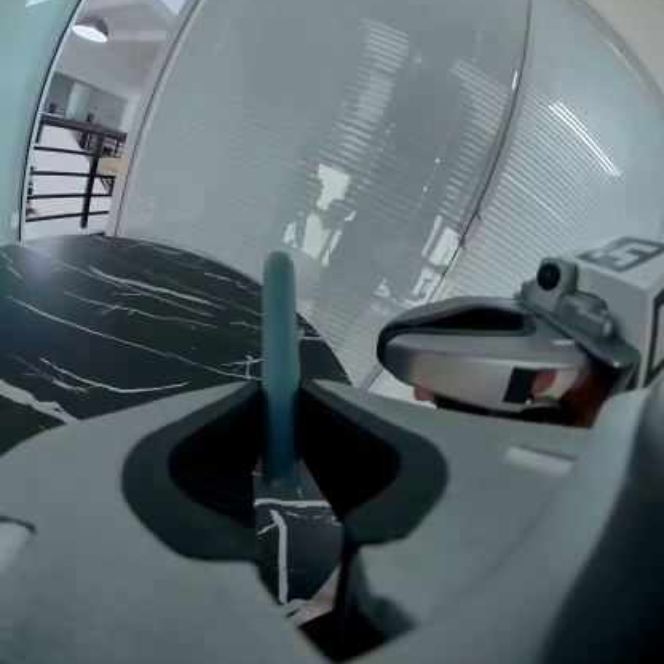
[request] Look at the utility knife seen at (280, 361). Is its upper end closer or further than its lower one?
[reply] Further.
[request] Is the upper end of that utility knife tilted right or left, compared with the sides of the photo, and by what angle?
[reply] Left by 1 deg.
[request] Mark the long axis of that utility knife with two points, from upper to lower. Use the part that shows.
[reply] (278, 251) and (281, 482)
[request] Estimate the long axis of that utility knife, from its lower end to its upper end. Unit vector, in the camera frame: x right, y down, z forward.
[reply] (-0.09, -0.97, 0.23)
